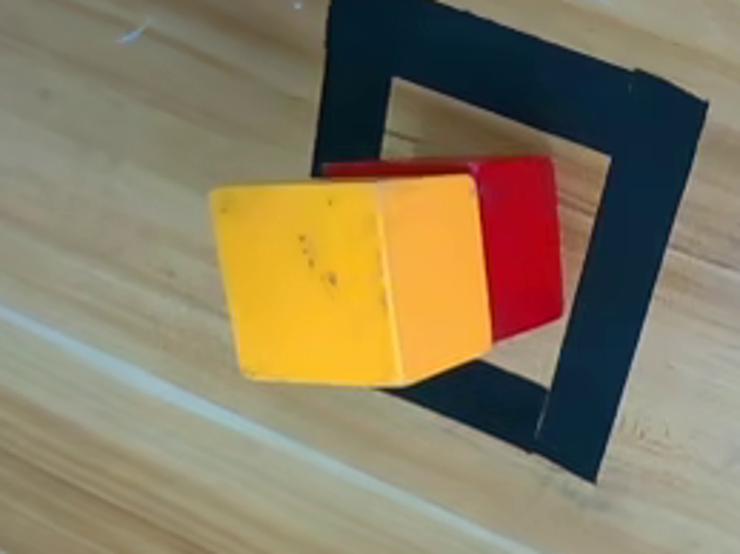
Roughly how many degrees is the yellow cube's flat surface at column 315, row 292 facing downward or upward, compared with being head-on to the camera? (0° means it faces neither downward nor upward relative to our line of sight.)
Downward by 12 deg

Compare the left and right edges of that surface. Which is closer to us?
The right edge

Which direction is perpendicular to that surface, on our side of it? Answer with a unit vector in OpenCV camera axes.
x=-0.57, y=0.16, z=-0.81

